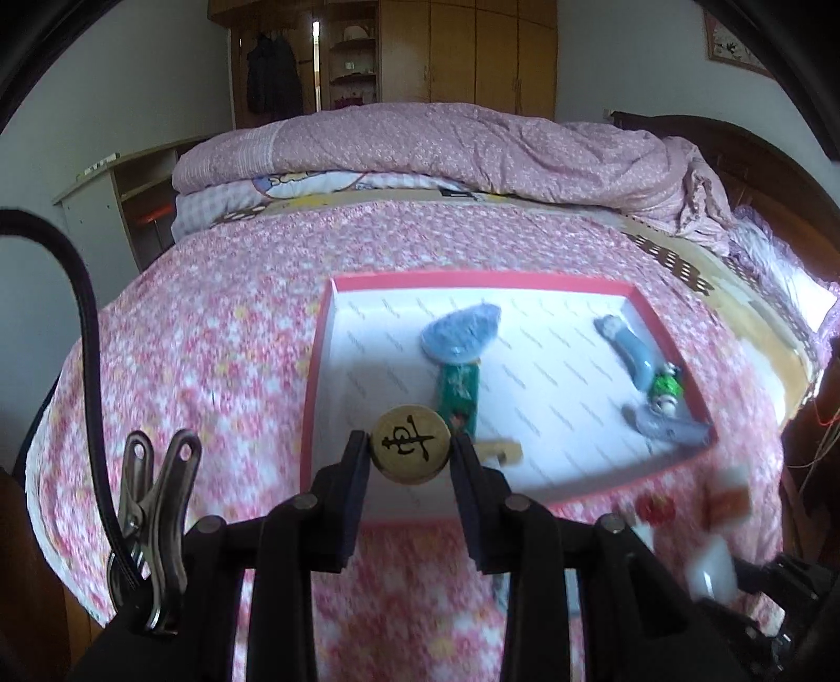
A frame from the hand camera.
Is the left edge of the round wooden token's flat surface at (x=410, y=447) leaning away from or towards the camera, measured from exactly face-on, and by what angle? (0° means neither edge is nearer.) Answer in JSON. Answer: {"direction": "towards", "degrees": 2}
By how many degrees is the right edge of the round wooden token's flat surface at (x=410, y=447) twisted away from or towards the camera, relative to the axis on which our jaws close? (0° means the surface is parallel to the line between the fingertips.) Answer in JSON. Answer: {"direction": "none", "degrees": 0}
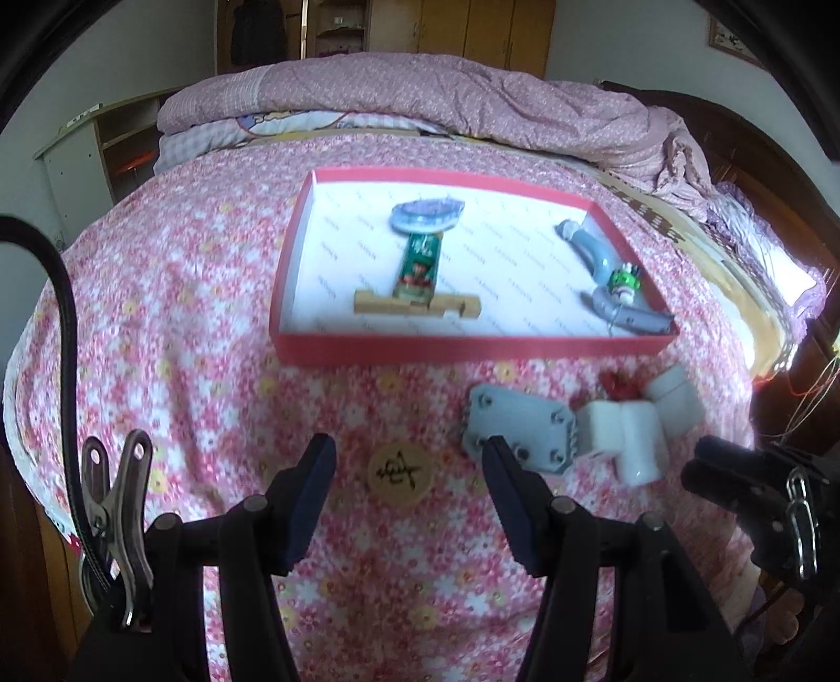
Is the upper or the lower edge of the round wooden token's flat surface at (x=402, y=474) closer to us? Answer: the lower edge
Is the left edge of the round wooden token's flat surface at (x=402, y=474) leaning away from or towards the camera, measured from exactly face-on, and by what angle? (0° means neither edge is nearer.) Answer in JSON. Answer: {"direction": "towards", "degrees": 4}
